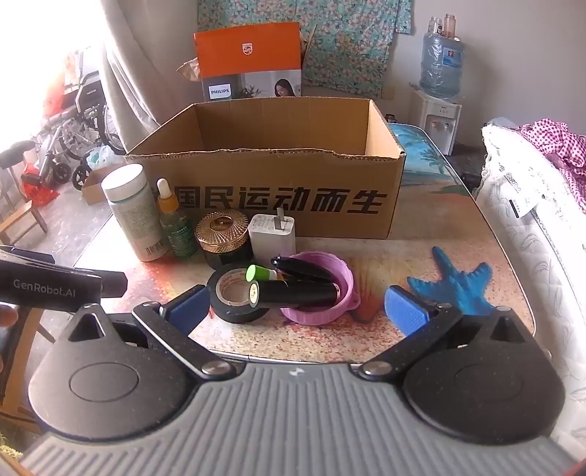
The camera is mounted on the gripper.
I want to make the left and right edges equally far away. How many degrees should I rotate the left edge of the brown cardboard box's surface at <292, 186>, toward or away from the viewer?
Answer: Turn it toward the viewer by 7°
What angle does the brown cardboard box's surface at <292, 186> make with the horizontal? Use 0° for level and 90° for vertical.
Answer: 87°
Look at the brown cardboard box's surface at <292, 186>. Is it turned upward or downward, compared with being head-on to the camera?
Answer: Down
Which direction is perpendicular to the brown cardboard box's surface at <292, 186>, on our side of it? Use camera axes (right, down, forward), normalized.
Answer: [-0.10, 0.70, -0.70]
